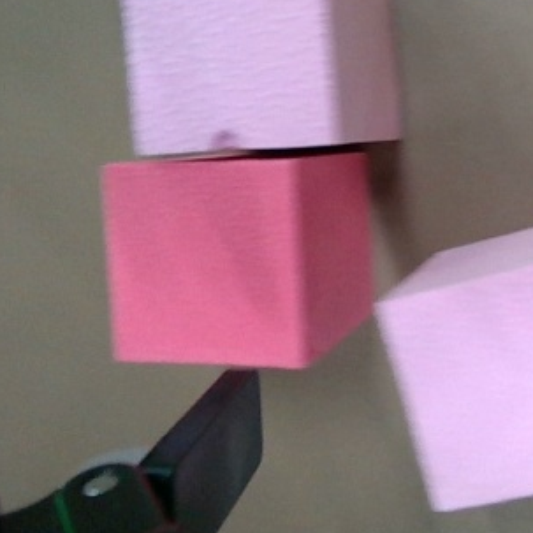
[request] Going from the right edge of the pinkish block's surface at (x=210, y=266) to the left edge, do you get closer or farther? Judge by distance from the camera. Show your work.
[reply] Normal (right, down, forward): (-0.47, 0.21, -0.86)
Result: Farther
